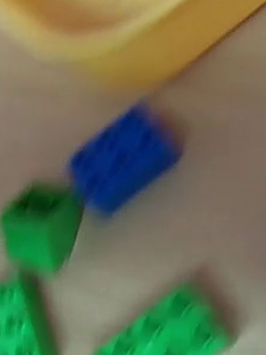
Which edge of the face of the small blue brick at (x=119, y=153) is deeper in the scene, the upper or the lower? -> upper
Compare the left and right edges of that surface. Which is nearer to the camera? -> right
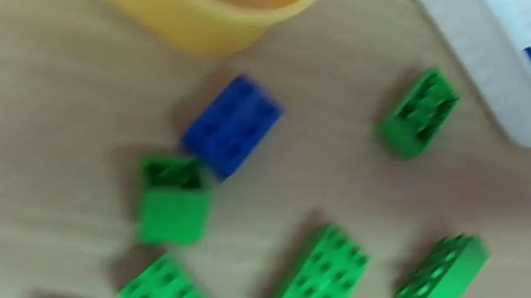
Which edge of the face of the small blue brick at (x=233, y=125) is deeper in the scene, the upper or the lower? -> upper
